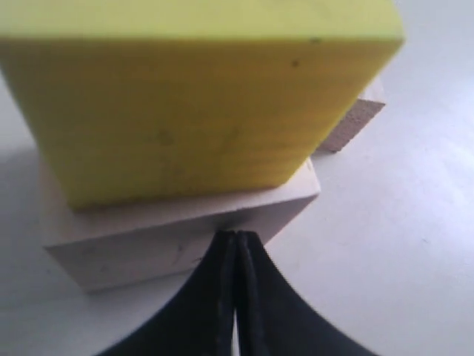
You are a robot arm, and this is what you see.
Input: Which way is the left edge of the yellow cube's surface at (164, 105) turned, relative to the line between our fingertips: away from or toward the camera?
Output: toward
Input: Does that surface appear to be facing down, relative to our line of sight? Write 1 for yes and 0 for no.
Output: 1
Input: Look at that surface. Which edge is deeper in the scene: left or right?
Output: right
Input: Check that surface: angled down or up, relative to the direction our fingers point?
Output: down
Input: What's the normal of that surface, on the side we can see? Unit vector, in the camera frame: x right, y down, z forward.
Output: [0.21, 0.90, -0.39]
